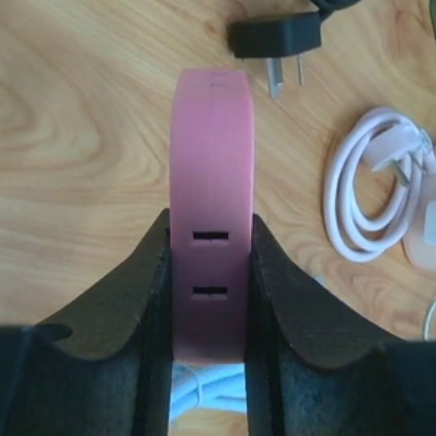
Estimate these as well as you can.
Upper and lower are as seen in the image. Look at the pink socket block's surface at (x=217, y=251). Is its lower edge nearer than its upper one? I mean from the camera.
No
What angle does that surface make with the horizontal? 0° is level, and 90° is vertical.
41°
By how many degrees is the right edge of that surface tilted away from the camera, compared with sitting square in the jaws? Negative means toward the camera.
3
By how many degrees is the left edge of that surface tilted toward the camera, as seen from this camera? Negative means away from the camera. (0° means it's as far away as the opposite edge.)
3
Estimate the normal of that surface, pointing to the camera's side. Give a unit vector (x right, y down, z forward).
[0.06, 0.26, -0.97]
